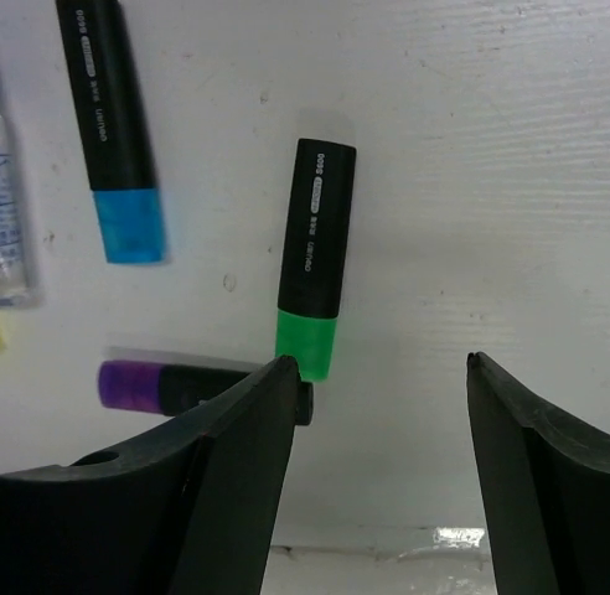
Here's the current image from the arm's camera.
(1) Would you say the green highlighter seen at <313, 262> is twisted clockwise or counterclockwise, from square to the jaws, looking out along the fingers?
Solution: clockwise
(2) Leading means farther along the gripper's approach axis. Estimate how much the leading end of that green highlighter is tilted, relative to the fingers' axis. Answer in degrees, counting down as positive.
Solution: -58
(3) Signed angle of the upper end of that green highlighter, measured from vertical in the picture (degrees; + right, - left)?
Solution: 6
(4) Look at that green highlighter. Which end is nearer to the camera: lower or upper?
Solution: upper
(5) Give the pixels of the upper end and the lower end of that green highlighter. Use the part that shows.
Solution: <327, 141> and <300, 381>
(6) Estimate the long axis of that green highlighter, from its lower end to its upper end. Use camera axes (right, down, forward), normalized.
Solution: x=0.10, y=-0.94, z=-0.32
